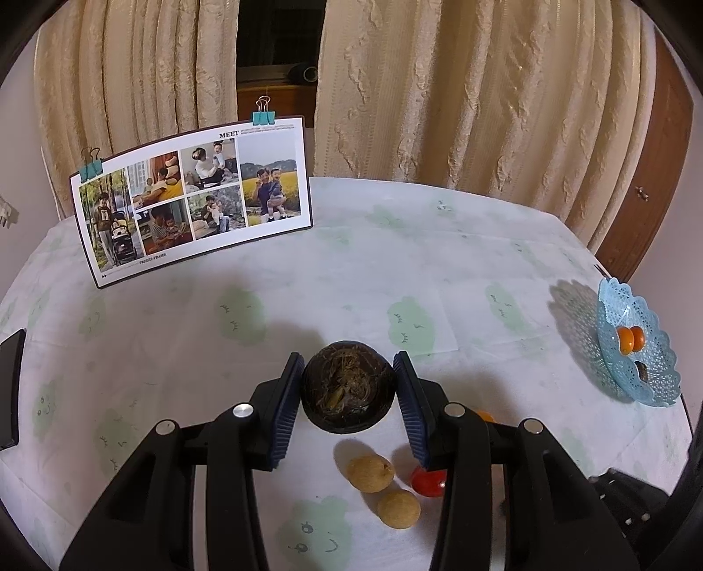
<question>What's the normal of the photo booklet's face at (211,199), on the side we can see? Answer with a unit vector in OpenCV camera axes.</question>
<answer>x=0.48, y=0.39, z=-0.78</answer>
